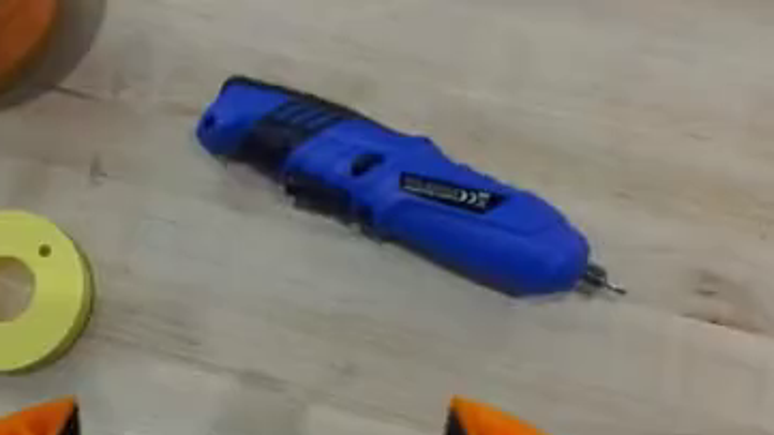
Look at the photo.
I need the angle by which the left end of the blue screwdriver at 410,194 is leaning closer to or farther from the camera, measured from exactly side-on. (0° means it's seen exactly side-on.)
farther from the camera by 5 degrees

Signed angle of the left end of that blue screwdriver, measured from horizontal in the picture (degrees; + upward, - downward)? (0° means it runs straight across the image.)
25

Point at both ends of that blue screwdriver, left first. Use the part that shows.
208,101 and 622,292

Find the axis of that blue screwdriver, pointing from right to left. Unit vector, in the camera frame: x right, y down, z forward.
[-0.90, -0.43, 0.10]

